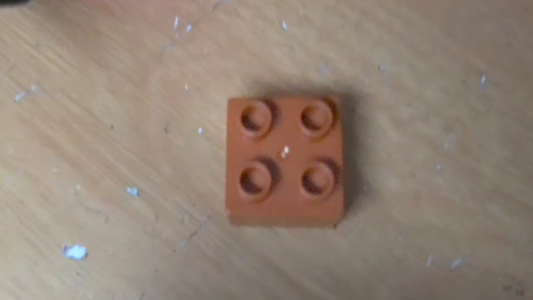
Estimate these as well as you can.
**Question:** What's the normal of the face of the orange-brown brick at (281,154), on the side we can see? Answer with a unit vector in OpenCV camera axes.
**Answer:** x=0.04, y=-0.24, z=-0.97

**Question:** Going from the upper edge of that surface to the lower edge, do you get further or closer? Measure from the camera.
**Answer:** Closer

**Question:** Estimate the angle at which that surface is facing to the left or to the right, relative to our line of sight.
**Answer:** Right by 4 deg

